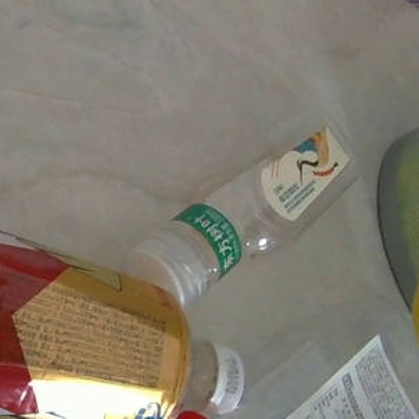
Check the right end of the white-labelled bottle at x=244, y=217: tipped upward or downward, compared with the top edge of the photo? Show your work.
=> Ends: right x=349, y=142; left x=140, y=290
Result: up
